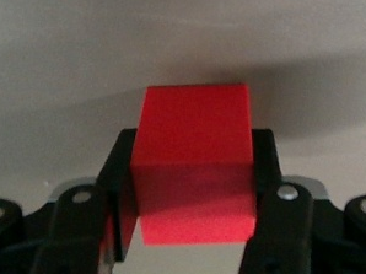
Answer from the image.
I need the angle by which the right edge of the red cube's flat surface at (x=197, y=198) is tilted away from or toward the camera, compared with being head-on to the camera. 6 degrees toward the camera
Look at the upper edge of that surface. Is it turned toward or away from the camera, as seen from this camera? toward the camera
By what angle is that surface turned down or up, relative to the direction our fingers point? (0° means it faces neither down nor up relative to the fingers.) 15 degrees down
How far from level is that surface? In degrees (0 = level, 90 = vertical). 5 degrees
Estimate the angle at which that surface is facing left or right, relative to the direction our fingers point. 2 degrees left
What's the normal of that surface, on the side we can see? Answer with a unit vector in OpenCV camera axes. (-0.10, 0.63, -0.77)
